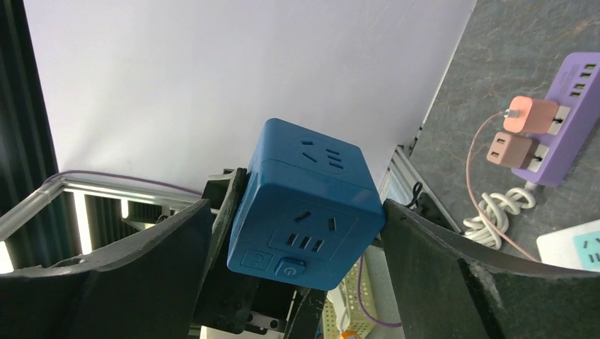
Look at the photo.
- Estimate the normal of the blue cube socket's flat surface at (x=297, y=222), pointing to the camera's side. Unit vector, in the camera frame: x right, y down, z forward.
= (0.02, 0.54, -0.84)
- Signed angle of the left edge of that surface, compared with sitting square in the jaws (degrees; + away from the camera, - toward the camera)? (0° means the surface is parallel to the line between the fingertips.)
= -1
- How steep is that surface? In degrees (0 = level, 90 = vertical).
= 89 degrees.
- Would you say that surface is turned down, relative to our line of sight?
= Yes.
